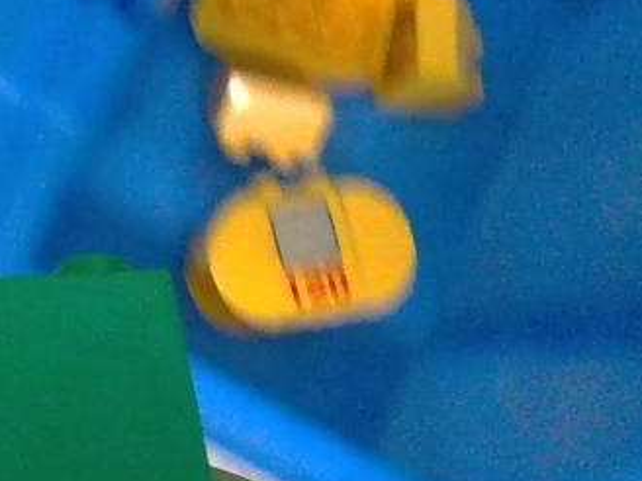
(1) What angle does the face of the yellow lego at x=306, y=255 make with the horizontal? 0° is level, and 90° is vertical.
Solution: 2°
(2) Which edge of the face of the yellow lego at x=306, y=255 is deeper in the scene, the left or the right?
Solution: Right
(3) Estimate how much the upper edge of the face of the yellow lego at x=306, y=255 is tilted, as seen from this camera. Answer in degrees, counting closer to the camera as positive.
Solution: -8
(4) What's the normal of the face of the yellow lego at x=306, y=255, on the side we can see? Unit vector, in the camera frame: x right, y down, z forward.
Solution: x=0.38, y=-0.15, z=-0.91
